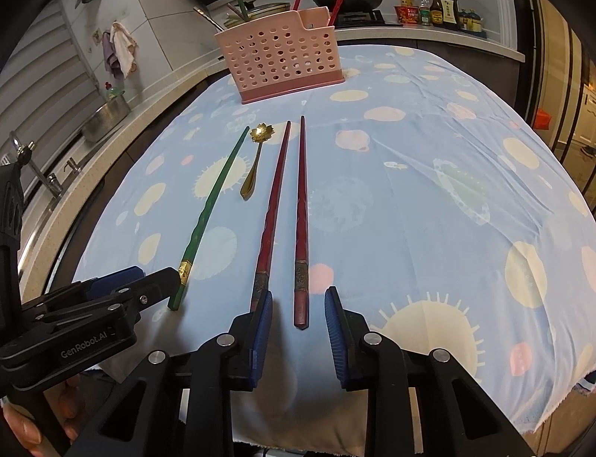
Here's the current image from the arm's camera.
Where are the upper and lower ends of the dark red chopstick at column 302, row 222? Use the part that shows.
column 302, row 116 and column 301, row 329

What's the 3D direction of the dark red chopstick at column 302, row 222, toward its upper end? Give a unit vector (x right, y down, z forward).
(0.02, -0.79, 0.62)

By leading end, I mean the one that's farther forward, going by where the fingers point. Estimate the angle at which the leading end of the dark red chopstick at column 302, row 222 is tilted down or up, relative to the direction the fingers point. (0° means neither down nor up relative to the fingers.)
up by 40°

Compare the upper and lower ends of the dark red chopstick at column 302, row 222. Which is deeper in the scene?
upper

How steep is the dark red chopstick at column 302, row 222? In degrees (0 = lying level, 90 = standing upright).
1°

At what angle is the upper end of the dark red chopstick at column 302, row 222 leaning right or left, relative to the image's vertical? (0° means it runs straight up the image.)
0°

